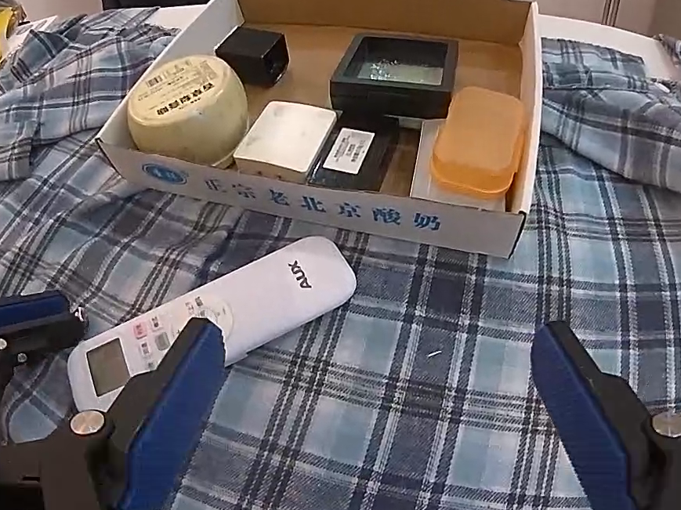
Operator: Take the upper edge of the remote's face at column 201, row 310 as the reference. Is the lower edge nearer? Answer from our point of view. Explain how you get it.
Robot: Normal (right, down, forward): (-0.09, -0.55, -0.83)
Result: yep
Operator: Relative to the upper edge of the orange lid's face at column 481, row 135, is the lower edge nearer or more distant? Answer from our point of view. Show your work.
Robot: Normal (right, down, forward): (-0.14, -0.44, -0.89)
Result: nearer
